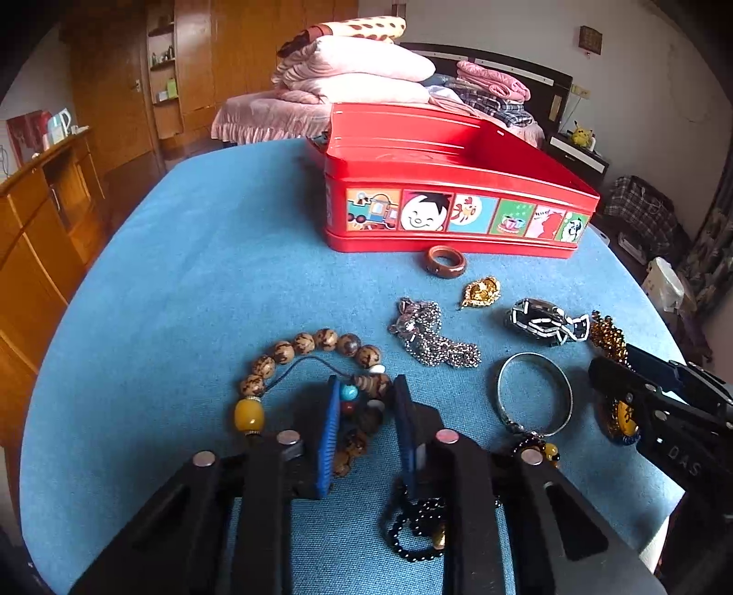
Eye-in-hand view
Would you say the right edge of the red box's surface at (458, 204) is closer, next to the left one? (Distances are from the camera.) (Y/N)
N
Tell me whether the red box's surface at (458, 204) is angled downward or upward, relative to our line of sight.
down
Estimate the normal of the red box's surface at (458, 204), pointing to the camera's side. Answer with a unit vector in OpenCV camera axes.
[0.09, 0.73, -0.68]
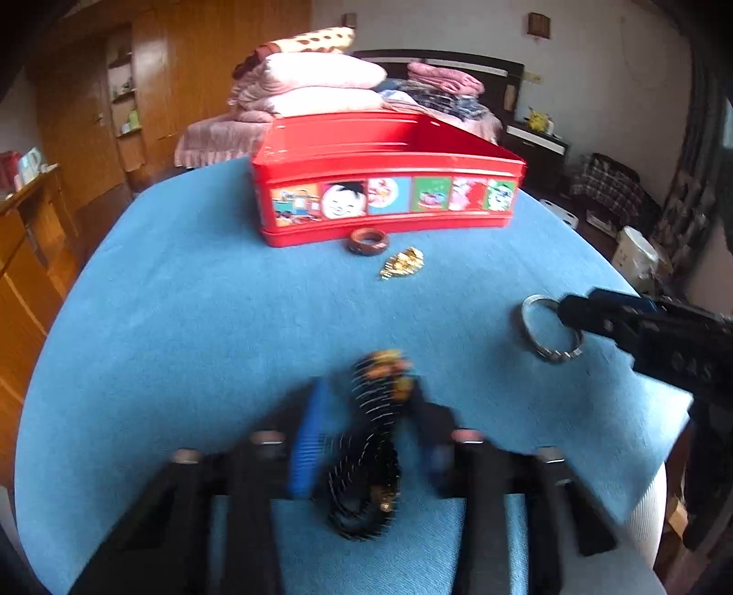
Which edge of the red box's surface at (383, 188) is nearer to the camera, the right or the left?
left
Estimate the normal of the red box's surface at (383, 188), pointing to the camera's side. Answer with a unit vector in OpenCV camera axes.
[0.22, 0.68, -0.70]
